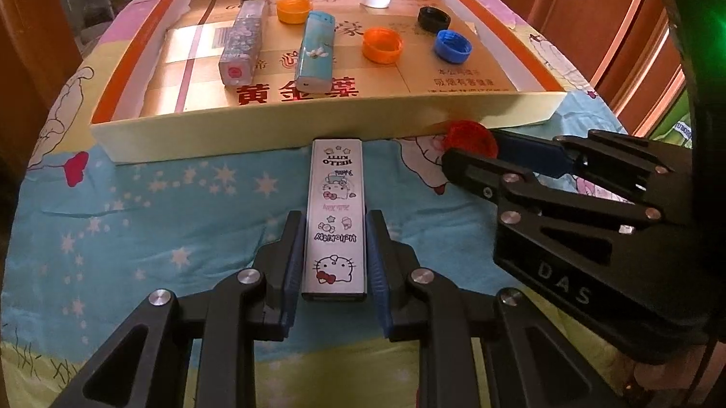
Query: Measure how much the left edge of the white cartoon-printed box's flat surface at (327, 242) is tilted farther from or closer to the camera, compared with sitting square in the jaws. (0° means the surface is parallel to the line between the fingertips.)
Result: 2° closer
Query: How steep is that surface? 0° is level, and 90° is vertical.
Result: 2°
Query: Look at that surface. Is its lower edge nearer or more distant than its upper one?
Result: nearer
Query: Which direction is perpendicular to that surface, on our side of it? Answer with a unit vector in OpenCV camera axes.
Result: [0.13, -0.46, -0.88]
